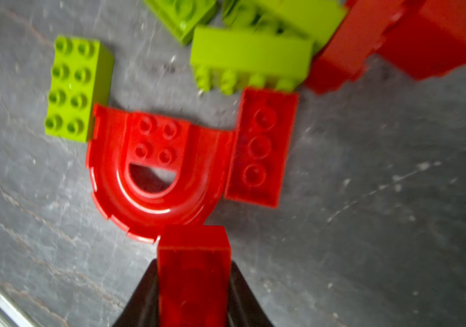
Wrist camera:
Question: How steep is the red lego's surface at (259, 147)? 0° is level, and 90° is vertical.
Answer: 2 degrees.

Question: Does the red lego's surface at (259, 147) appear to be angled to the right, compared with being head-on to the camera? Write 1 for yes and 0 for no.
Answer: 1

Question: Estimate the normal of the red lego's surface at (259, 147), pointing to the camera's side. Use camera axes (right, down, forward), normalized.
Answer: [0.12, 0.08, -0.99]

